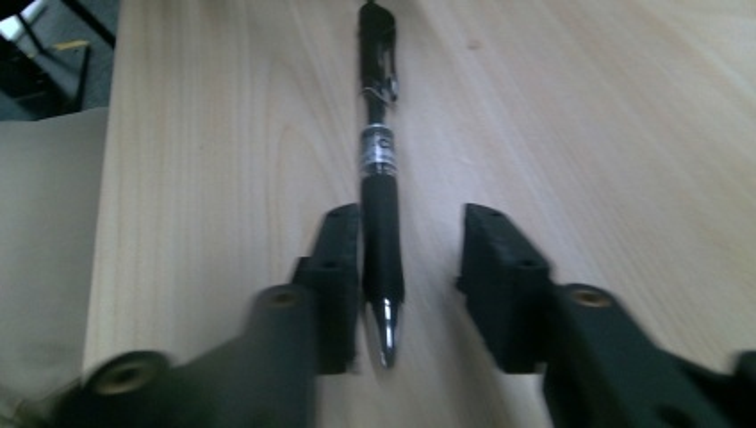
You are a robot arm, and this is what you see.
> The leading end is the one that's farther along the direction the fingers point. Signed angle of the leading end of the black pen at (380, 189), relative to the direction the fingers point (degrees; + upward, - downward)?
42
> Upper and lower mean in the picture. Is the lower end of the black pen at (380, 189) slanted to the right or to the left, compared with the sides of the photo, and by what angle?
right by 2 degrees
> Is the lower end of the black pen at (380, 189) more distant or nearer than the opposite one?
nearer
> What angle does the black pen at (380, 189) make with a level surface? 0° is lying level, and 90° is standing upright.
2 degrees
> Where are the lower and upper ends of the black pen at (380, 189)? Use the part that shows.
(385, 366) and (373, 2)
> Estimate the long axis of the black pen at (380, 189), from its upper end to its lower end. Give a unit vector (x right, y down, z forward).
x=0.02, y=0.86, z=-0.51
